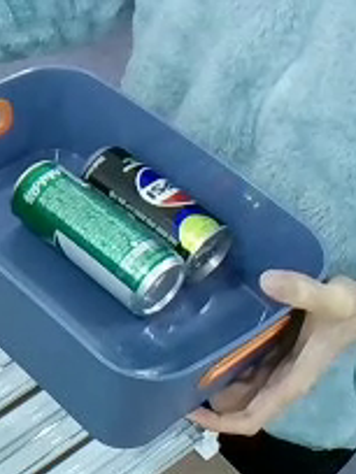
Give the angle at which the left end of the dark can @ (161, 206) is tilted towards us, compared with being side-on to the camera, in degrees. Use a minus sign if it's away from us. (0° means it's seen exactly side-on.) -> -24
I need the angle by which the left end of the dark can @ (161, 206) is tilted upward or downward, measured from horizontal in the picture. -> 38 deg upward
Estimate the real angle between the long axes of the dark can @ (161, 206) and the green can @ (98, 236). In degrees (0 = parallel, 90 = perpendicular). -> 1 deg
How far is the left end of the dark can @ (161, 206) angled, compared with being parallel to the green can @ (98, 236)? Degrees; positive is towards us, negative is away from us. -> 0
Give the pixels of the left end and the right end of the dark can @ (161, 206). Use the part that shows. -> (95, 156) and (225, 257)
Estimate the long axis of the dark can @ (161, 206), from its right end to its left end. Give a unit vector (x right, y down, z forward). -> (-0.72, -0.59, 0.37)
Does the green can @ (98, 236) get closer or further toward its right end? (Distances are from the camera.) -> closer
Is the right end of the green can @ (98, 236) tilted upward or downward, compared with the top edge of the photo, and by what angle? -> 38 deg downward
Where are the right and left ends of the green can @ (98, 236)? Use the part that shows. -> (174, 297) and (19, 177)
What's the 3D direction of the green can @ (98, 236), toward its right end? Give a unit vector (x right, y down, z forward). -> (0.73, 0.57, -0.36)
